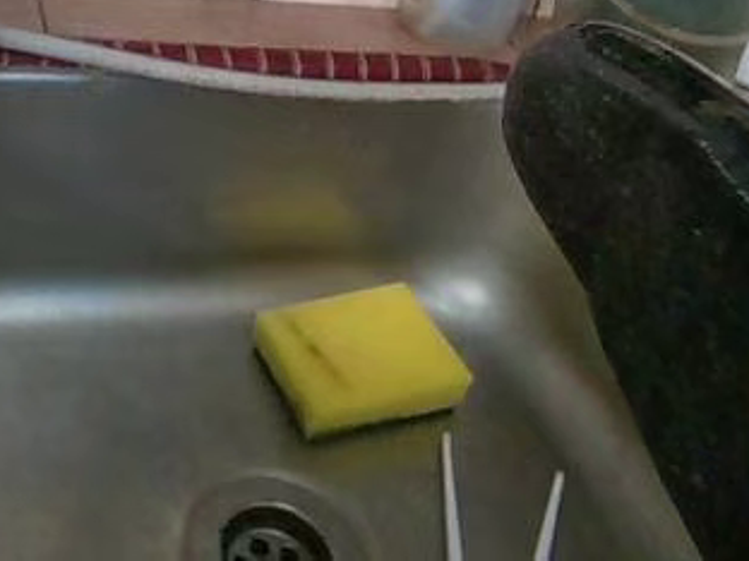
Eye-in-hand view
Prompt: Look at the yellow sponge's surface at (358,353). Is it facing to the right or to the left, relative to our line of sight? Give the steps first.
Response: Normal (right, down, forward): [0.28, -0.68, -0.68]
Result: To the right

